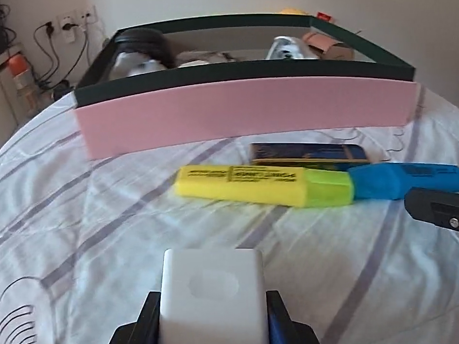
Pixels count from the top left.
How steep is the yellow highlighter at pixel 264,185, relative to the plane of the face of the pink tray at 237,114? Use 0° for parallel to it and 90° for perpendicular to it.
16°.

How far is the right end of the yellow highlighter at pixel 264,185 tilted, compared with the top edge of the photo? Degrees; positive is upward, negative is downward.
-4

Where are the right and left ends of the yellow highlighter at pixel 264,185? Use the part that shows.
354,192 and 174,180

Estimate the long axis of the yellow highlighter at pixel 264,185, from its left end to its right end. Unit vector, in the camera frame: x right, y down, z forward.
(0.99, 0.05, -0.10)

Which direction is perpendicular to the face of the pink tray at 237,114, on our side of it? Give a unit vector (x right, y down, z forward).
(0.17, 0.59, -0.79)

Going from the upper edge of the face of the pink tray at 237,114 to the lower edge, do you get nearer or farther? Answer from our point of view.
Farther.

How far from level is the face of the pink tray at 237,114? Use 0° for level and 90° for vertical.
89°.

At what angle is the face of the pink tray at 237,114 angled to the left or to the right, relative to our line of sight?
To the right by 12°.

